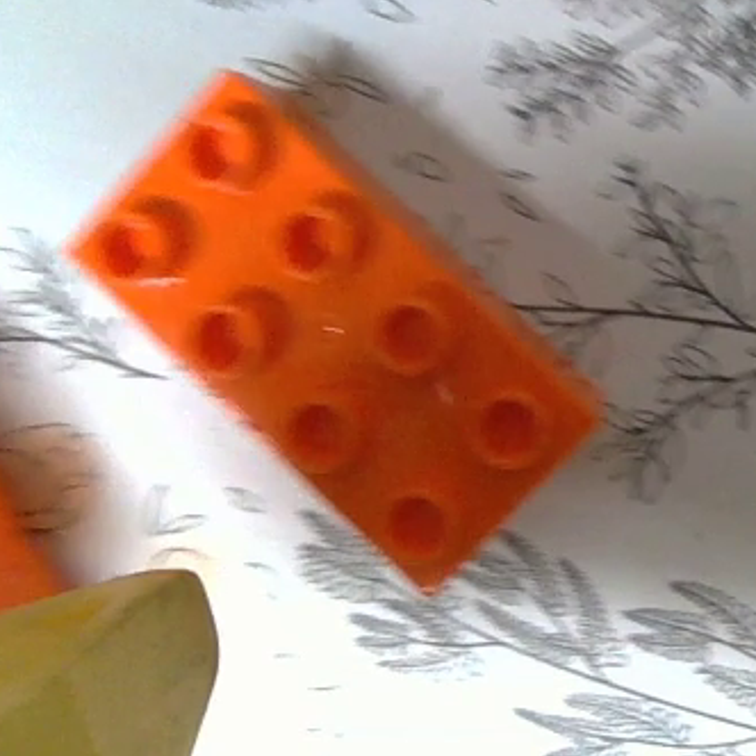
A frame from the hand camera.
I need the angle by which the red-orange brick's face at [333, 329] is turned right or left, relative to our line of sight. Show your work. Normal (right, down, forward): x=-0.26, y=0.10, z=-0.96
Result: 18 deg left.
